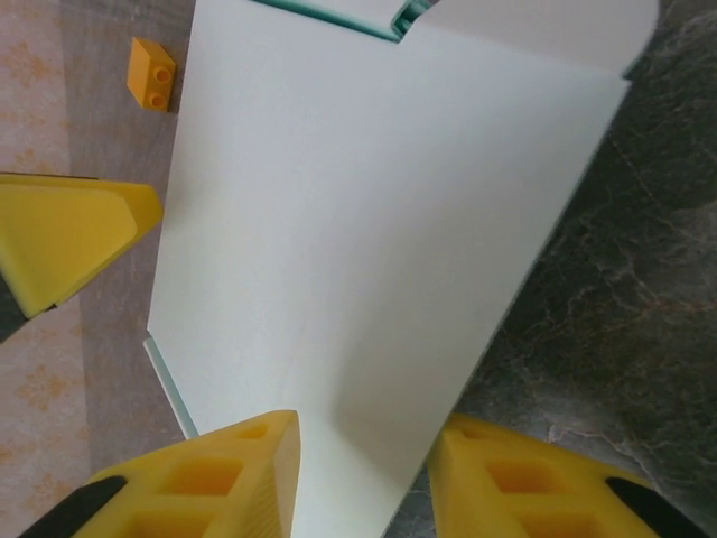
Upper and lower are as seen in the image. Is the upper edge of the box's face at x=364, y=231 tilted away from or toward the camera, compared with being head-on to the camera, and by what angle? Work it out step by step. Normal (right, down, forward): [-0.72, 0.06, -0.69]
Result: 0 degrees.
